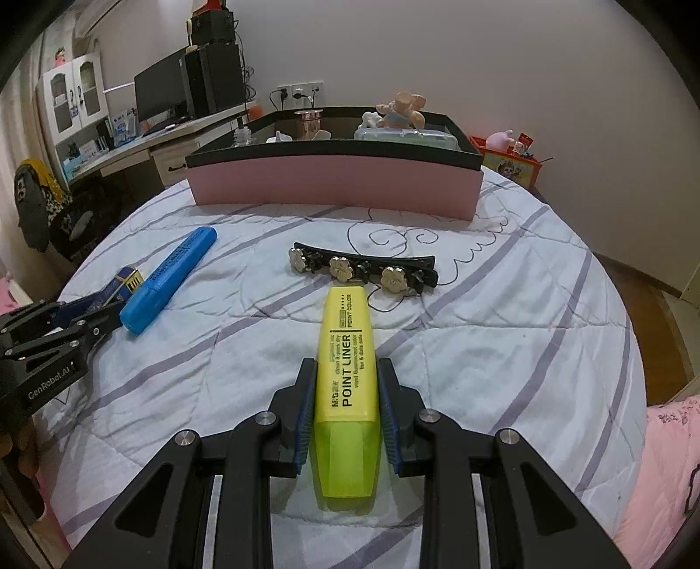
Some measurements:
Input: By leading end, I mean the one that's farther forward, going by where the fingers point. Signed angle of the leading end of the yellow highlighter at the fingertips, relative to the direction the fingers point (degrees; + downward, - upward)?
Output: -31
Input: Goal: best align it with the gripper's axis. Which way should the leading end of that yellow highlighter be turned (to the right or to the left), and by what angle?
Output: turn it 1 degree right
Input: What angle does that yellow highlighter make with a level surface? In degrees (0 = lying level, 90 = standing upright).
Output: 3 degrees
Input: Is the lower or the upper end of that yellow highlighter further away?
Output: upper
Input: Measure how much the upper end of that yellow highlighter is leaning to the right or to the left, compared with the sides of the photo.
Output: 1 degree left
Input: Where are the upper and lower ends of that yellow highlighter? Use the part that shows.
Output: (345, 286) and (349, 497)
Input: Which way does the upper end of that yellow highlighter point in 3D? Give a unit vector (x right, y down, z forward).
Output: x=-0.02, y=-0.67, z=0.74
